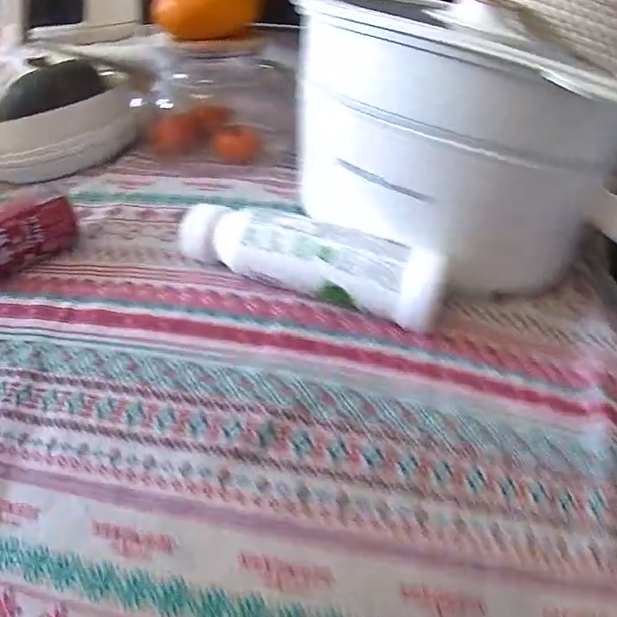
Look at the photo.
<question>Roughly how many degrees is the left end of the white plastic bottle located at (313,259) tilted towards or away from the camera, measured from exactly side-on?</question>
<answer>18 deg away</answer>
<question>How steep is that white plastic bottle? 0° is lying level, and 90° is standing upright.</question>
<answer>1 deg</answer>
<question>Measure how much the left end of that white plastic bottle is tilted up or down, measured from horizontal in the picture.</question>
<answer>16 deg up</answer>
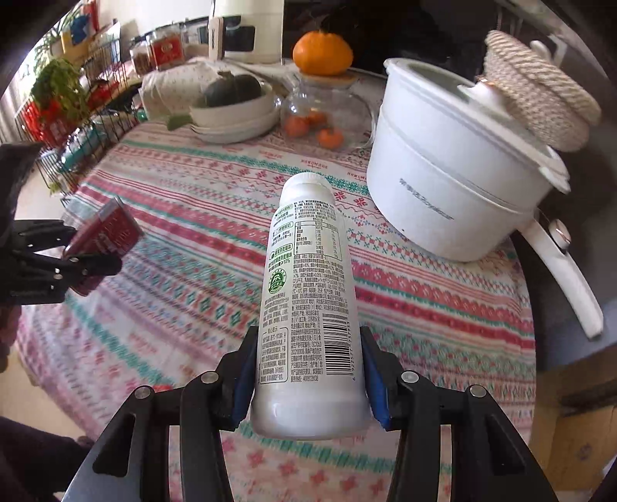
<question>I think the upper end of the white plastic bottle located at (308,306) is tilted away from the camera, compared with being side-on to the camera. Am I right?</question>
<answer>yes</answer>
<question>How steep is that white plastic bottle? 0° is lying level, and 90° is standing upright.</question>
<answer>10 deg</answer>
